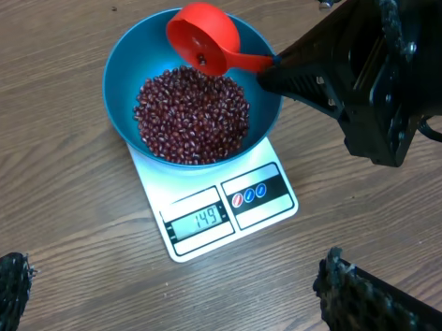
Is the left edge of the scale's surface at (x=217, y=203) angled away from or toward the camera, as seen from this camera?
Toward.
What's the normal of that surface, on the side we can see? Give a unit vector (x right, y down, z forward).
(0.17, -0.18, -0.97)
